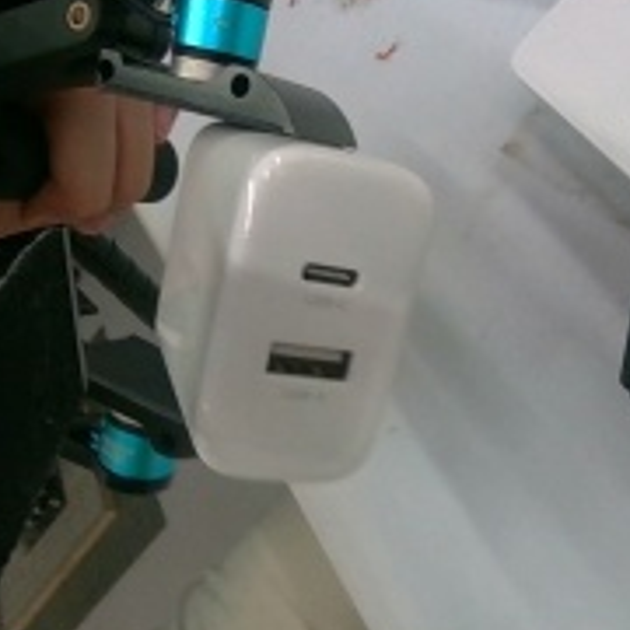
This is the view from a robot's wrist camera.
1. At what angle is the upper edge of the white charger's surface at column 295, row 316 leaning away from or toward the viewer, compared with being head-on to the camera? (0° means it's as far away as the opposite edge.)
toward the viewer by 18°
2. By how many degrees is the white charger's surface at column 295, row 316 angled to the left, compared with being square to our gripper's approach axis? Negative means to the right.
-8
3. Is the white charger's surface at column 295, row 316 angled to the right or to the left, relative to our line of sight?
to the right
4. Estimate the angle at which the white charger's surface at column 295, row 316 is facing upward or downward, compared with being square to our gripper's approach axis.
upward by 1°
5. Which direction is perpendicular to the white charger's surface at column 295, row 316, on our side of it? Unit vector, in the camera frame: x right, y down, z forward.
(0.16, 0.30, -0.94)
